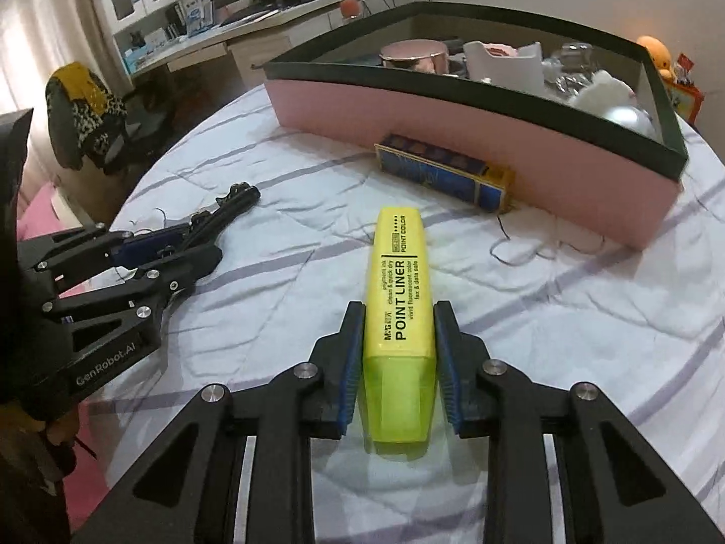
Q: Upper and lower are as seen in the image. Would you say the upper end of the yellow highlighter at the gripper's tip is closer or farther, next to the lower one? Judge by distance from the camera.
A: Farther.
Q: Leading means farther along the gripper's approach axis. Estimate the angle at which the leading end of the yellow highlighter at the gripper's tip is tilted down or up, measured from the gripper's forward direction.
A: 37° up.
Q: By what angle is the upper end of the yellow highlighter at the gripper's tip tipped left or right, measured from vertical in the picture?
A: 0°.
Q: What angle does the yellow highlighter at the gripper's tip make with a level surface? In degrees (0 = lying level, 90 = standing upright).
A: 3°.
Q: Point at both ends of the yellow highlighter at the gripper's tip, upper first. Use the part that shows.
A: <399, 207> and <398, 447>
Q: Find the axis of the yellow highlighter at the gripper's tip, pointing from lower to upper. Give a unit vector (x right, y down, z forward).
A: [0.07, -0.86, 0.51]
